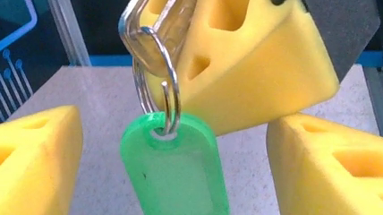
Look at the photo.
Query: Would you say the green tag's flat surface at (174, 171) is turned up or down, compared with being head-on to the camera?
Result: down
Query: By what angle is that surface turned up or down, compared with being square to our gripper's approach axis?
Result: 0 degrees
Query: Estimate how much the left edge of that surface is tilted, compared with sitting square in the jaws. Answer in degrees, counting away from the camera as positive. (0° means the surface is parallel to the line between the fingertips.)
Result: 2
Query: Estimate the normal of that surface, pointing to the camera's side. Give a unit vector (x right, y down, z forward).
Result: x=0.00, y=0.70, z=-0.71
